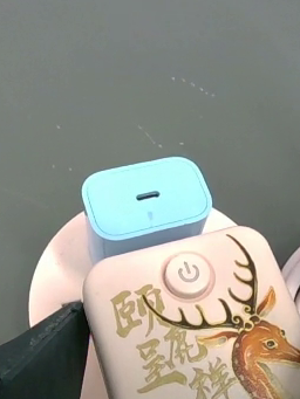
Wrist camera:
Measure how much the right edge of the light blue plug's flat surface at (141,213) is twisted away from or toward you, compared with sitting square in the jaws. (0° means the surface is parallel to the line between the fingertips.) Away from me by 10°
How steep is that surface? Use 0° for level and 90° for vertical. 1°
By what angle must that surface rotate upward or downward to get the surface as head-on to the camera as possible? Turn it downward by 29°
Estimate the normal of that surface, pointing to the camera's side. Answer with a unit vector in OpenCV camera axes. (0.07, -0.51, -0.86)
